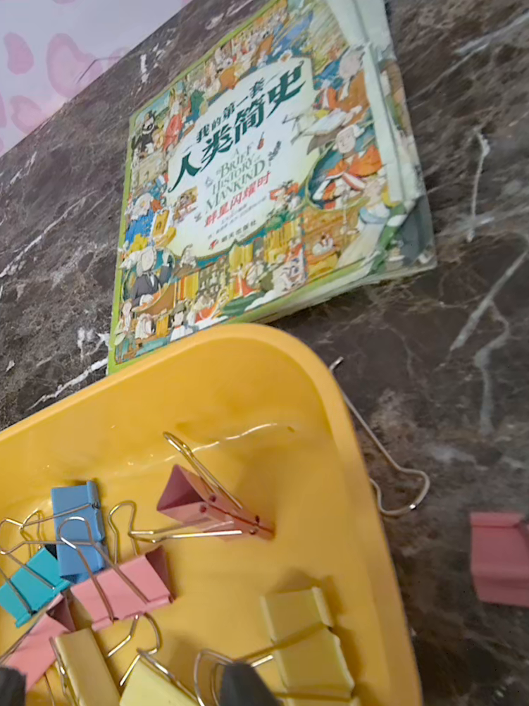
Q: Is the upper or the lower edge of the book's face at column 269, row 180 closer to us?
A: Lower.
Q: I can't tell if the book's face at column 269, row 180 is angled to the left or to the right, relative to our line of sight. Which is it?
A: Left.
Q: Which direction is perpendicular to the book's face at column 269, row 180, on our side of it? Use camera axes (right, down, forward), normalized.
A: [-0.47, -0.42, -0.77]
